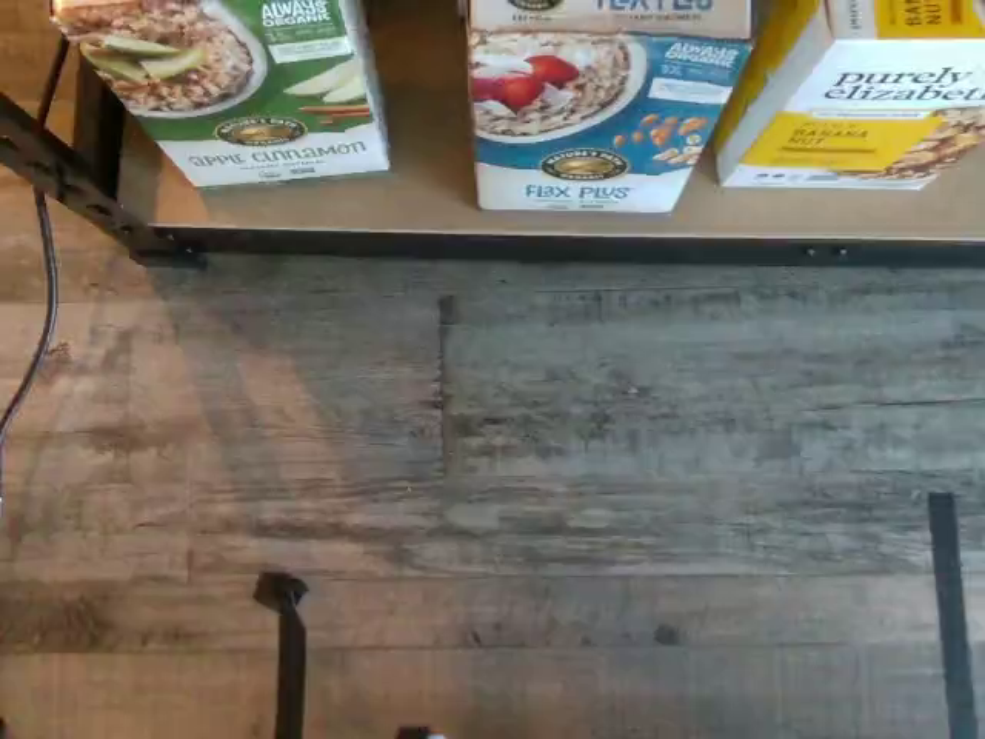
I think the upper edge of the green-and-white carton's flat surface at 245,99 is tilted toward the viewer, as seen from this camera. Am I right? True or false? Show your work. Normal (right, down, forward): (0.10, 0.98, -0.18)
Result: true
